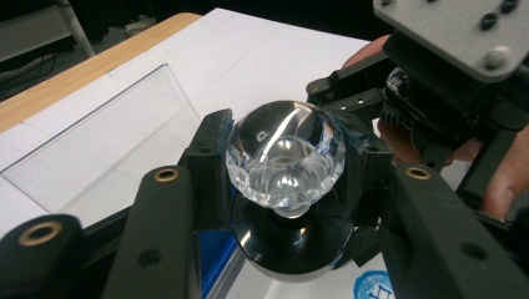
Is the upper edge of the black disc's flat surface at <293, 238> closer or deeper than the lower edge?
Deeper
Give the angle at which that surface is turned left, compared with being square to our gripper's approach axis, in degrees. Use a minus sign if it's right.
4
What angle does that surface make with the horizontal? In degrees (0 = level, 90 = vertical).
17 degrees
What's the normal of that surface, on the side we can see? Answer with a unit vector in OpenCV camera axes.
(-0.06, -0.45, -0.89)
